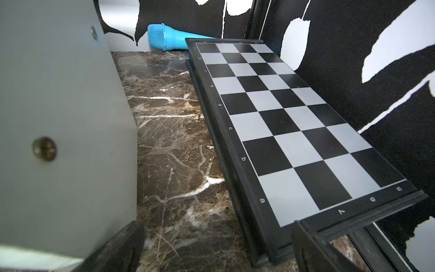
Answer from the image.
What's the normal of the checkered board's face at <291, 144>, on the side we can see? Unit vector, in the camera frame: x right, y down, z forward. x=0.13, y=-0.64, z=-0.76
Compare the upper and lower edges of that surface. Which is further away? the upper edge
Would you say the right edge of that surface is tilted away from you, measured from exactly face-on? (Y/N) Y
